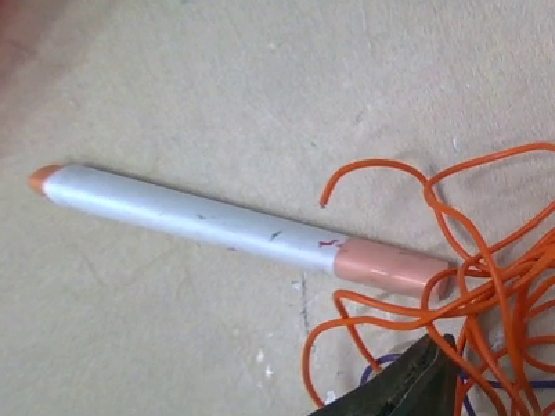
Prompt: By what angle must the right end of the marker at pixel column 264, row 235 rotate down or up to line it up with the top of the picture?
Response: Turn it up by 15°.

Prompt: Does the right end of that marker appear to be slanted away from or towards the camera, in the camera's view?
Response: Towards the camera.

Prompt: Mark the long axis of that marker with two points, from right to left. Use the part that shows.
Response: column 444, row 282 and column 31, row 173

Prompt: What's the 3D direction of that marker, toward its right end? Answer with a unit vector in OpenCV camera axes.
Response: x=0.87, y=0.24, z=-0.43

